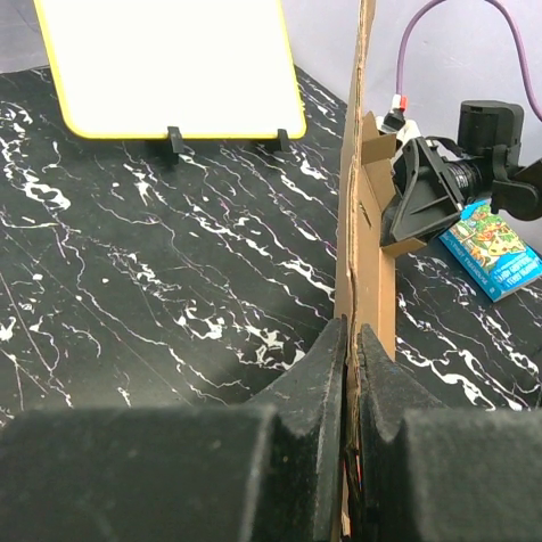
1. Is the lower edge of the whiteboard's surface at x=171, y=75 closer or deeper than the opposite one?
Closer
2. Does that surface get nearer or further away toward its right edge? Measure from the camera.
Further away
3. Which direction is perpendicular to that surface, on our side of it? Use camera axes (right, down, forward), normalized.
[0.51, -0.11, -0.85]
